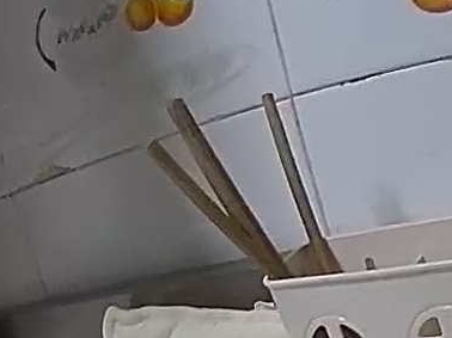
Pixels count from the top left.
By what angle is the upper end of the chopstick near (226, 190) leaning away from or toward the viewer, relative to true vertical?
7° away from the viewer.
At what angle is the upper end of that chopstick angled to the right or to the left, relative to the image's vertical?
33° to the left.
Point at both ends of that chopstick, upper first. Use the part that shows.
(171, 100) and (284, 278)
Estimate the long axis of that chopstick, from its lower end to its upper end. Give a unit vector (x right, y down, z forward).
x=-0.55, y=-0.83, z=0.01
